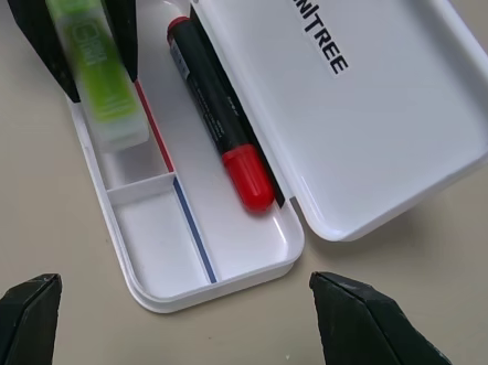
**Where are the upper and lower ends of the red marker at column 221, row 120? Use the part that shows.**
column 173, row 20 and column 264, row 211

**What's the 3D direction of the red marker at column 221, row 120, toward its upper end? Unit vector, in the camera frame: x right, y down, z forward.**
x=-0.40, y=-0.83, z=0.38

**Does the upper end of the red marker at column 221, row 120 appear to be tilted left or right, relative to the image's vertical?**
left

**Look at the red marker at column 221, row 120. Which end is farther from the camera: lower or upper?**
upper

